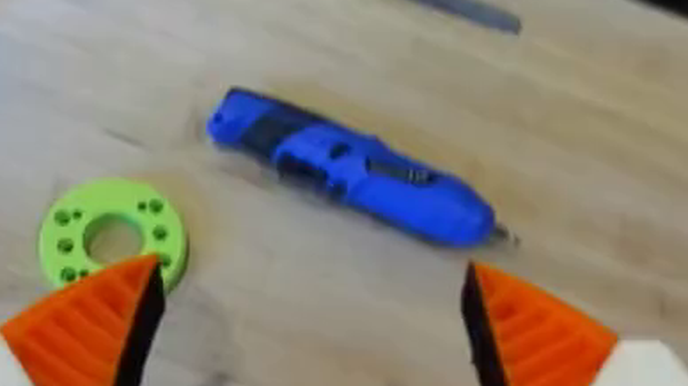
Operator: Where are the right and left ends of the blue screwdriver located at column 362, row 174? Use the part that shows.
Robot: column 514, row 241 and column 214, row 109
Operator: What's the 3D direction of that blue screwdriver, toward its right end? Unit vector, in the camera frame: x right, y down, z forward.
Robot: x=0.91, y=0.41, z=-0.03
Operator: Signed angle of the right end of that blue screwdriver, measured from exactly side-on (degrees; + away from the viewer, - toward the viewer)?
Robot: -1
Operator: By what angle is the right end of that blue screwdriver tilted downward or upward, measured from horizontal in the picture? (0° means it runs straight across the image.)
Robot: downward by 24°
